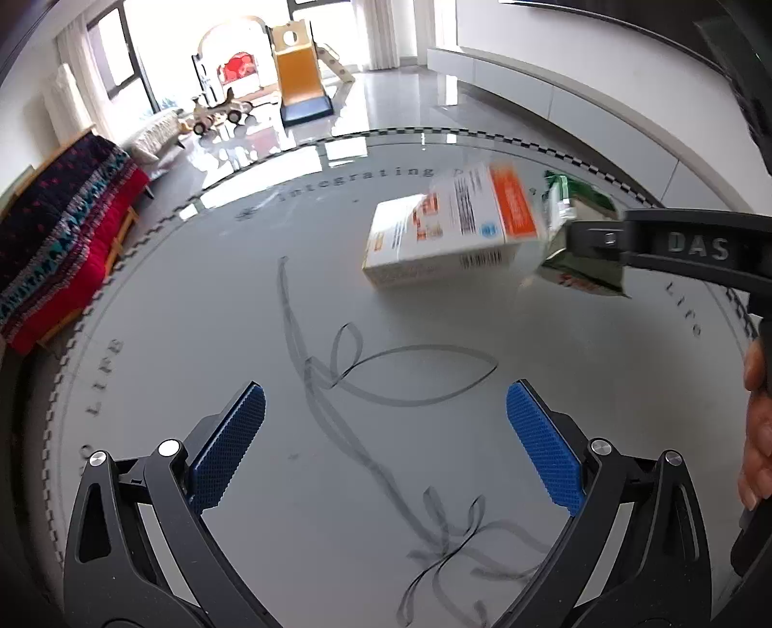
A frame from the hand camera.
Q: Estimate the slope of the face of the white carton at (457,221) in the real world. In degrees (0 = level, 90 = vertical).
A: 21 degrees
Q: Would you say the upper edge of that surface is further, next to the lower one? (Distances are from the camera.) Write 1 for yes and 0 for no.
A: 1
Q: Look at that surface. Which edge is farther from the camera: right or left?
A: The left edge
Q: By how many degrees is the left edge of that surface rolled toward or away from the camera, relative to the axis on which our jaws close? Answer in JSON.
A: {"direction": "away", "degrees": 25}
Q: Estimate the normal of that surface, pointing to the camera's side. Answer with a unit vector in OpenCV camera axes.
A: x=-0.42, y=-0.39, z=-0.82
